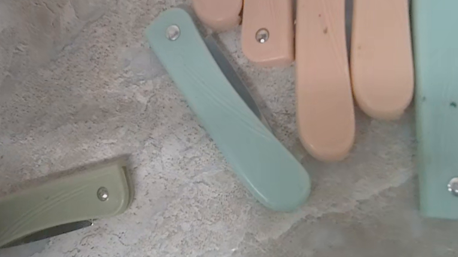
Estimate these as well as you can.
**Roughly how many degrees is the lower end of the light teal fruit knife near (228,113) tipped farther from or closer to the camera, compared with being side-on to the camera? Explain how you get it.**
Ends: lower (297,207); upper (158,16)
Axis, upper to lower (right, down, forward): x=0.59, y=0.76, z=-0.28
Result: 19° closer.

